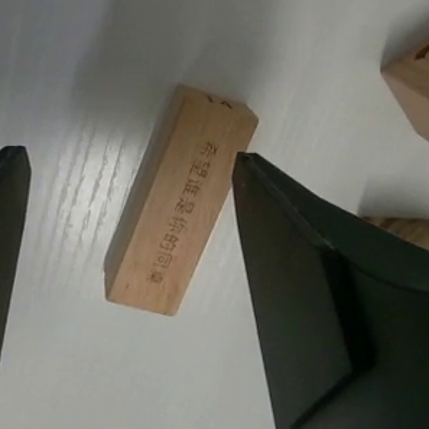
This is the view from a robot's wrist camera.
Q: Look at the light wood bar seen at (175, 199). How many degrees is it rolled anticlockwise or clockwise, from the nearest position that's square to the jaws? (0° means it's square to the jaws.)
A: clockwise by 23 degrees
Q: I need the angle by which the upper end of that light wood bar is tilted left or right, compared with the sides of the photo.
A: right by 22 degrees
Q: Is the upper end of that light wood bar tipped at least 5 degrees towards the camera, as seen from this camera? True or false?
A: true
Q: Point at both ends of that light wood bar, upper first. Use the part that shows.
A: (218, 92) and (130, 311)
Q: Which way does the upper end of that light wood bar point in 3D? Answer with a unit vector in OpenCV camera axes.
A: x=0.37, y=-0.84, z=-0.39
